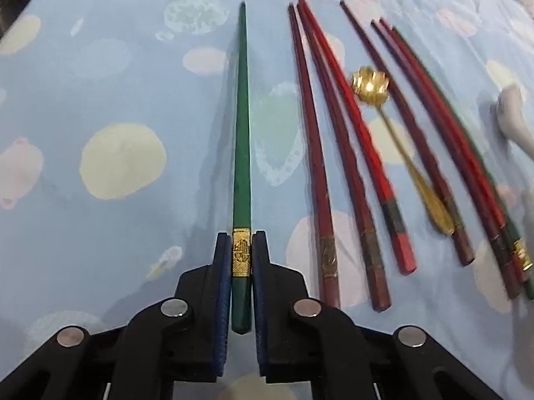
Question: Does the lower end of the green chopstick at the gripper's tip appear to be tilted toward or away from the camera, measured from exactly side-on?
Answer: toward the camera

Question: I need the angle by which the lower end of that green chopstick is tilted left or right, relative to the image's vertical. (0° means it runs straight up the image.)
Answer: 0 degrees

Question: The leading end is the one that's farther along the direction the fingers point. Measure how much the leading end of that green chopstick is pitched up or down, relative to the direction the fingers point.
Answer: up by 32 degrees

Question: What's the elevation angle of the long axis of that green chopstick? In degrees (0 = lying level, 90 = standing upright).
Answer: 9 degrees

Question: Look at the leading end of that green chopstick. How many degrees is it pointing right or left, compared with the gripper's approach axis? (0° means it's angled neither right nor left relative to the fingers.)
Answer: right by 1 degree

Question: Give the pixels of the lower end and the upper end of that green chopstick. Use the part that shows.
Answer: (242, 334) and (243, 3)

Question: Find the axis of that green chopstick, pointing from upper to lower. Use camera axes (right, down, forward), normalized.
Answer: (0.04, 0.82, -0.58)

